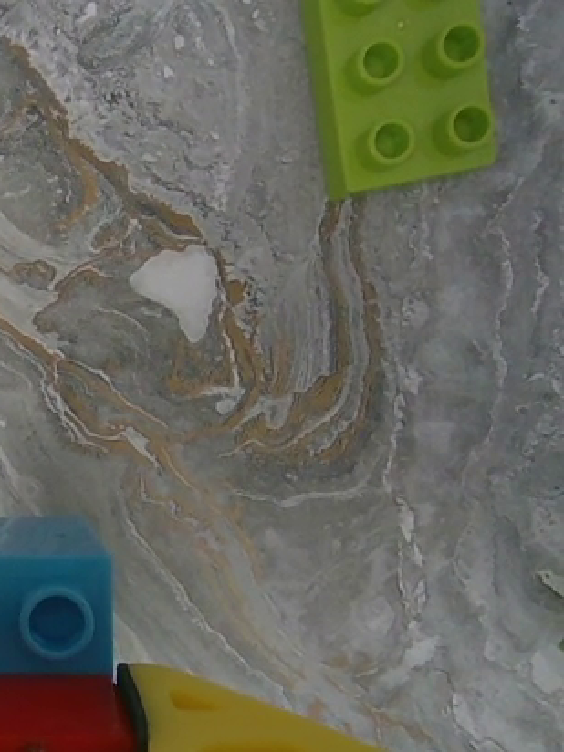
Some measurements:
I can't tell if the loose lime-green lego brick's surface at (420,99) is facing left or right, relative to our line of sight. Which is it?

Right.

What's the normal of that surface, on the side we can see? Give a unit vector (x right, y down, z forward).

(0.30, 0.01, -0.95)

